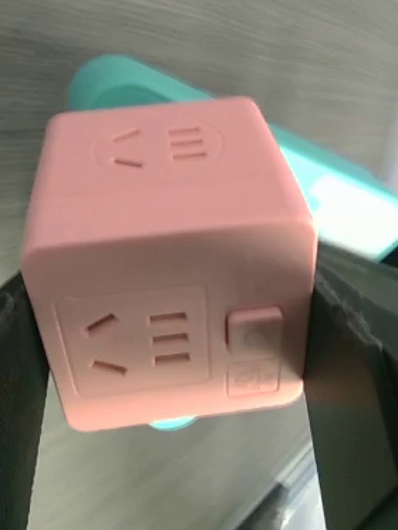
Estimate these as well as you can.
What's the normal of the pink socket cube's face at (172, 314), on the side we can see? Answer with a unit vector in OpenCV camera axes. [0.13, 0.59, -0.80]
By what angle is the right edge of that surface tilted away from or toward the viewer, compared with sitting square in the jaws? 6° away
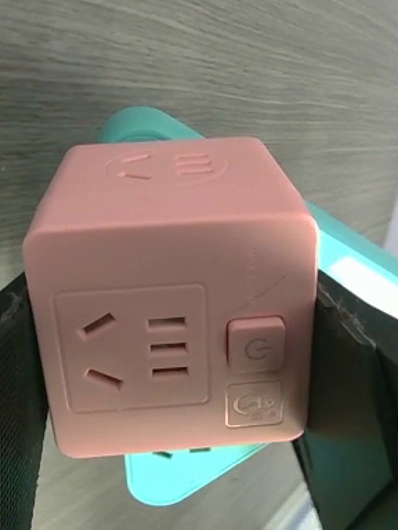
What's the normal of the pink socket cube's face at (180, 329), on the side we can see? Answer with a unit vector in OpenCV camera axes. [0.08, 0.45, -0.89]
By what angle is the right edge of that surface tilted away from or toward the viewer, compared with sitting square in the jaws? 3° away
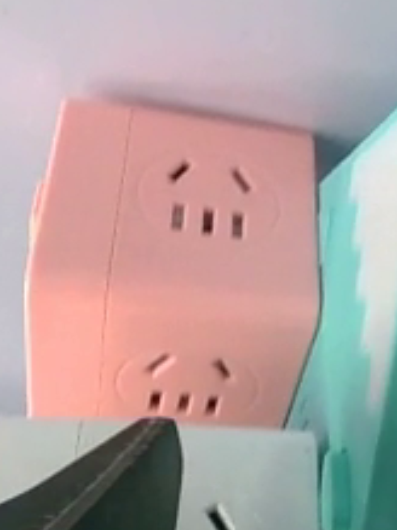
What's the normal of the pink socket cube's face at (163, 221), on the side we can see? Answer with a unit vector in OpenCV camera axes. [0.02, -0.54, -0.84]
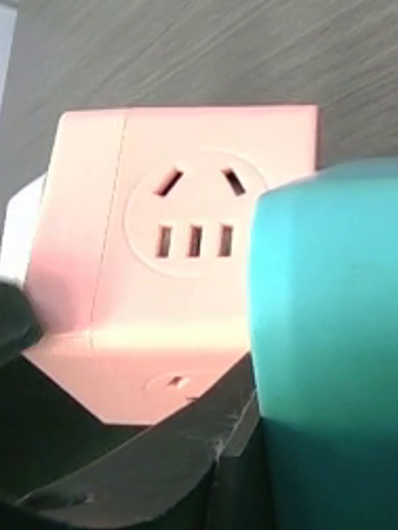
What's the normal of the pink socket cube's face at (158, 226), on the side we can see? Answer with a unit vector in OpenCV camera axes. [-0.23, -0.40, -0.88]
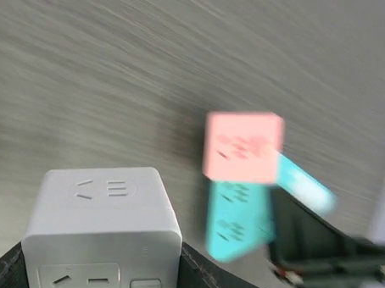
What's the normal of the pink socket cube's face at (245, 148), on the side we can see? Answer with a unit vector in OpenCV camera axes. [-0.01, -0.03, -1.00]
